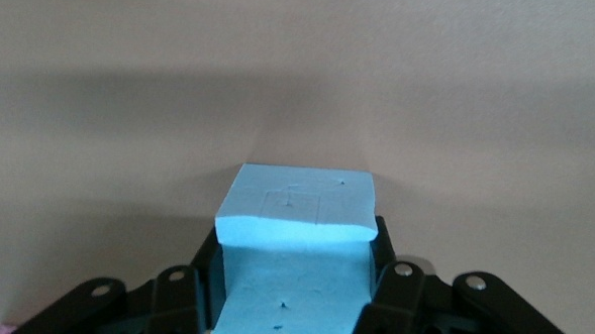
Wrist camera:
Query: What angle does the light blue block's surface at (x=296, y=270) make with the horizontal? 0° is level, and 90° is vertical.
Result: 4°
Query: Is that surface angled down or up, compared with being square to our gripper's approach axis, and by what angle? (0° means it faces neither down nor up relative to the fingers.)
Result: Up by 2°
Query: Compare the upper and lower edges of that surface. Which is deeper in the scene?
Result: Lower
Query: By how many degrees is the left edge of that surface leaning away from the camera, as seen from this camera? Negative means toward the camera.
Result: 4
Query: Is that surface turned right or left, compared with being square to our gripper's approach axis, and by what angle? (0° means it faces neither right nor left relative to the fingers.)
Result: 0°
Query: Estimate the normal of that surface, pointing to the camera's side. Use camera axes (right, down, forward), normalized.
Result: [-0.06, 0.26, -0.96]
